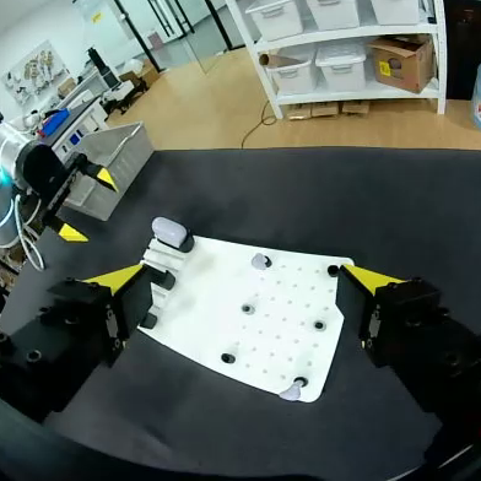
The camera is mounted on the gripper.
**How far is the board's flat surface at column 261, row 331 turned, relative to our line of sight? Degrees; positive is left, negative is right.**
19

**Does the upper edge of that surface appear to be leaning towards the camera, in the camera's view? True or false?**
false

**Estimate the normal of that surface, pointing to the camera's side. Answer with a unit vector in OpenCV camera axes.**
x=-0.39, y=-0.48, z=-0.79

